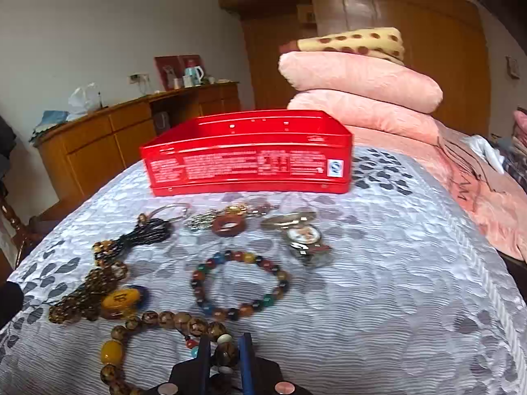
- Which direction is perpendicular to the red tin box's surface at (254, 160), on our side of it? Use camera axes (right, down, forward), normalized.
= [-0.08, 0.44, -0.89]
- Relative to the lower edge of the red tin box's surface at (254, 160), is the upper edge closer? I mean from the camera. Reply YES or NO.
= YES
